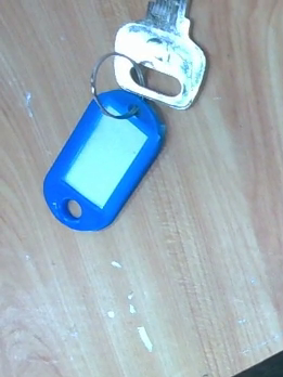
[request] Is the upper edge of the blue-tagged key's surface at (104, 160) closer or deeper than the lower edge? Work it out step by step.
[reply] Normal (right, down, forward): x=-0.56, y=0.16, z=-0.81
Result: closer
